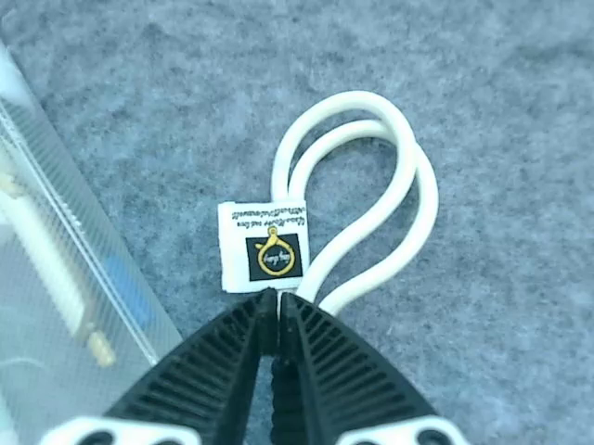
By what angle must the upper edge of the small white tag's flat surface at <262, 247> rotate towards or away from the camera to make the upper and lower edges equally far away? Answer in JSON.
{"turn": "towards", "degrees": 1}
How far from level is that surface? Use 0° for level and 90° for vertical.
8°
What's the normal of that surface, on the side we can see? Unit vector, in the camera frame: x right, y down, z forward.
[-0.05, -0.07, -1.00]
